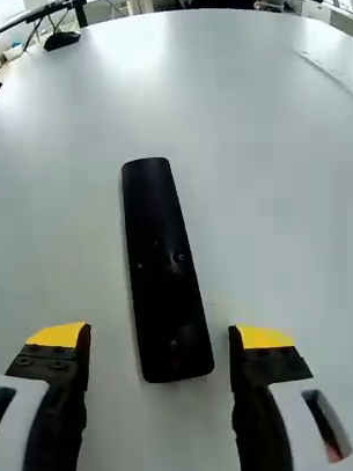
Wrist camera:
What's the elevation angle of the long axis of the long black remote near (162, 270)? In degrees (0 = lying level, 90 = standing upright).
1 deg
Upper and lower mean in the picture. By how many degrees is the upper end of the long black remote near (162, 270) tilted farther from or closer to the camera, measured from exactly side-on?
24 deg farther
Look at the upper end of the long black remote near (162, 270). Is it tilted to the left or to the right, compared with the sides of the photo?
Left
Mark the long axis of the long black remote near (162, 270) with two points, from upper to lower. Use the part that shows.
(144, 159) and (180, 380)
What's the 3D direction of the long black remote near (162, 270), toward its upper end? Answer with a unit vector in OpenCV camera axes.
[-0.18, -0.87, 0.45]
